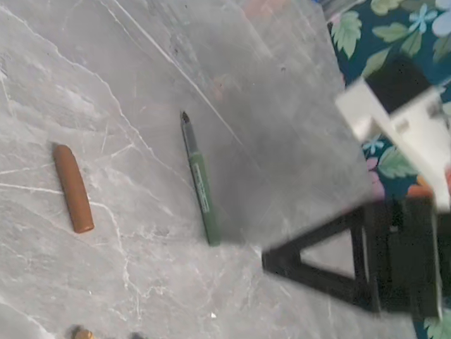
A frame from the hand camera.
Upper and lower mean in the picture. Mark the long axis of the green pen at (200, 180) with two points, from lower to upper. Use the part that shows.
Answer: (216, 246) and (183, 112)
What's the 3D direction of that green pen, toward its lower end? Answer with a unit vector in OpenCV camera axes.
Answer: [0.27, 0.92, -0.29]
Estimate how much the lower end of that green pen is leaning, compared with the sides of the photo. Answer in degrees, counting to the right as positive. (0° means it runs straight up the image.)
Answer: 14
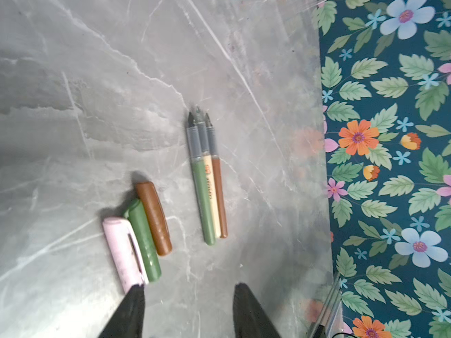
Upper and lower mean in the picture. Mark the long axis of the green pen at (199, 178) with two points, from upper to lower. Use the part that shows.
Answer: (188, 112) and (211, 245)
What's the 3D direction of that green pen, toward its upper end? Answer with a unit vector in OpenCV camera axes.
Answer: [-0.16, -0.97, -0.19]
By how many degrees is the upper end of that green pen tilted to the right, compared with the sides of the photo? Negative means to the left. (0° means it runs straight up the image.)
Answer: -10
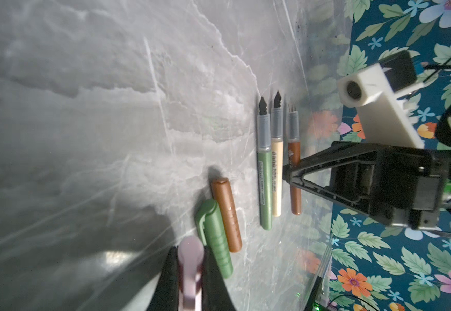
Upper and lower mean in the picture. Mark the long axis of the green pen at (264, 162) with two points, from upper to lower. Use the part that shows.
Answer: (263, 96) and (266, 230)
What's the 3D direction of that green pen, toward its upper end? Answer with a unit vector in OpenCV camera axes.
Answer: [-0.09, -0.96, -0.28]
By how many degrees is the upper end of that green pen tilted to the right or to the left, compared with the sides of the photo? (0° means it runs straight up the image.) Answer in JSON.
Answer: {"direction": "left", "degrees": 1}
